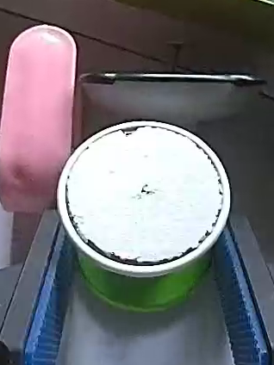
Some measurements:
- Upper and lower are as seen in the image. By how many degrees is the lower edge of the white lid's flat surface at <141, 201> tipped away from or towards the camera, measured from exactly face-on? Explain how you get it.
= Normal (right, down, forward): (-0.04, -0.45, -0.89)
Result: 25 degrees towards
